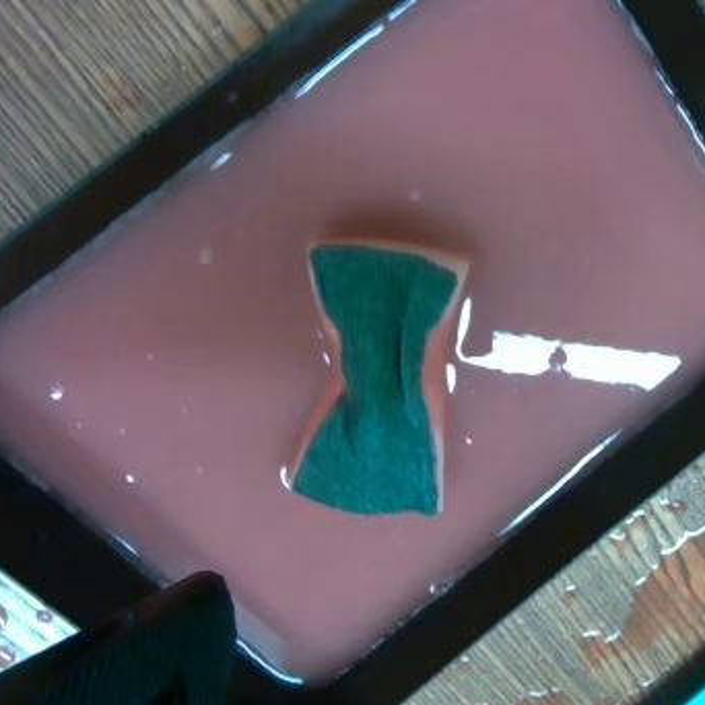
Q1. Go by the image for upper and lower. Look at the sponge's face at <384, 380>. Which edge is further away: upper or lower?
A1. Lower

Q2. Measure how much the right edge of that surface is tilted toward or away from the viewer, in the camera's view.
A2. 3 degrees toward

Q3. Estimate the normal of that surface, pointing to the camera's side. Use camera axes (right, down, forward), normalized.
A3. [-0.09, 0.22, -0.97]

